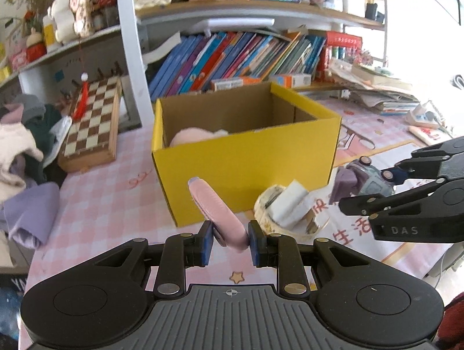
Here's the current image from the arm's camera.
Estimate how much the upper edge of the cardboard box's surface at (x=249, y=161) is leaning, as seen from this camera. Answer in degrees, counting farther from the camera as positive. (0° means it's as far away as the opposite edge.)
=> -34
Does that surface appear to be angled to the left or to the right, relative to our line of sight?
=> Right.
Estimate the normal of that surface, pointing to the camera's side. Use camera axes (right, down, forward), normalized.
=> (0.29, 0.57, -0.77)
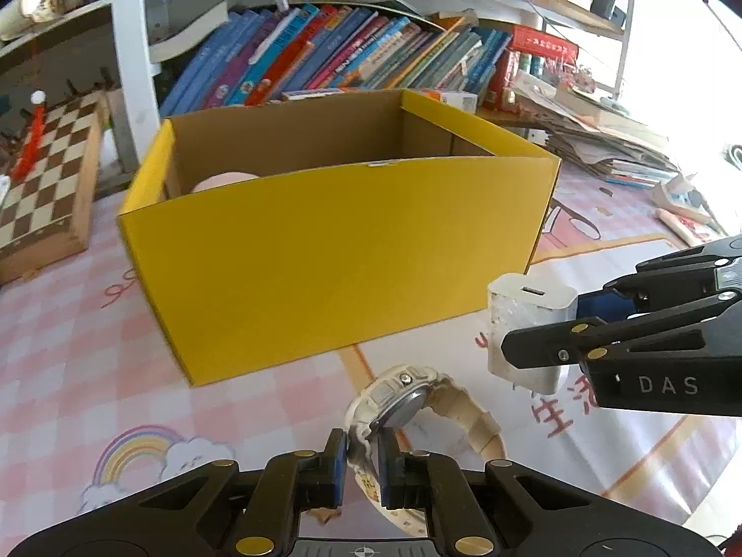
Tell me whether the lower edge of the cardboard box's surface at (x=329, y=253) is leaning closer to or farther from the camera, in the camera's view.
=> Farther.
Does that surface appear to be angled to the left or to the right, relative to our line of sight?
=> Right.
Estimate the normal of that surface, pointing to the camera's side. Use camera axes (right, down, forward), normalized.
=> (0.38, 0.58, -0.72)
